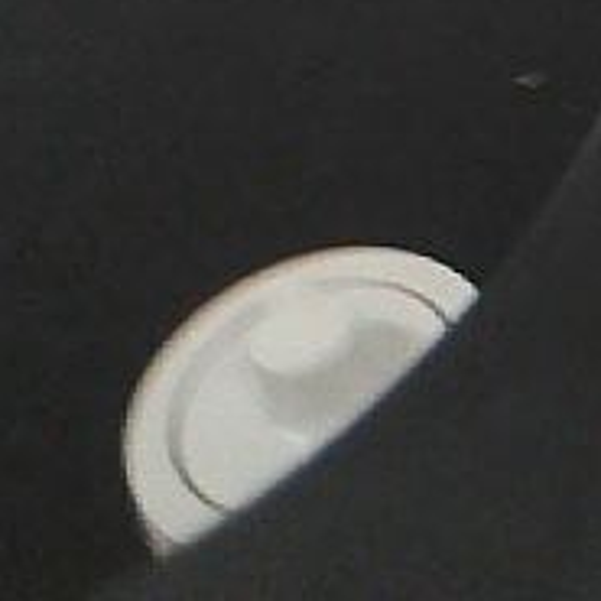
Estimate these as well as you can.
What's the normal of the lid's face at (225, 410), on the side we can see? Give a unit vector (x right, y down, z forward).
x=-0.33, y=-0.60, z=-0.73
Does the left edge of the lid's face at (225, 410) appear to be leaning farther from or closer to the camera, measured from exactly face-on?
farther
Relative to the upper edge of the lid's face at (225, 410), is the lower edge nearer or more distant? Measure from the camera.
nearer
